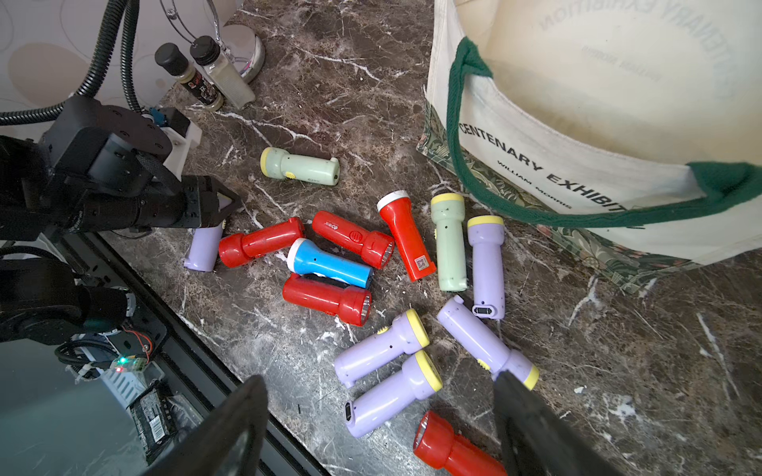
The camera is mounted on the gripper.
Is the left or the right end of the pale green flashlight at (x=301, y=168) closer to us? Right
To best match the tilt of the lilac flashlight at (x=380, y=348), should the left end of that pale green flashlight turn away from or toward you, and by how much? Turn it toward me by 14°
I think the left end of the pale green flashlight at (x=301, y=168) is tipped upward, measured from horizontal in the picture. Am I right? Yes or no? Yes
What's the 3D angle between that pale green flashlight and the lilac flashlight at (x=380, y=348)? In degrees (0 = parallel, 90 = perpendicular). 42°
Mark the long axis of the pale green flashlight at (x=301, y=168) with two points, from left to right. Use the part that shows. (x=260, y=160) and (x=339, y=175)
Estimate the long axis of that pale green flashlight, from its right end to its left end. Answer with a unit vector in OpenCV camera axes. (-0.97, -0.20, 0.10)
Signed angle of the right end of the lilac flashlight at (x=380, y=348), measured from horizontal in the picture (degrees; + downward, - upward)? -31
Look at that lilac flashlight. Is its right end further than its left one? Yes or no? No
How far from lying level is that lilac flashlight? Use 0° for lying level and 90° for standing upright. 5°
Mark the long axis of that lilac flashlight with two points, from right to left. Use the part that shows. (x=422, y=323) and (x=336, y=374)
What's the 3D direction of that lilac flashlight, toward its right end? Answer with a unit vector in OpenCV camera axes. (0.86, -0.51, -0.07)
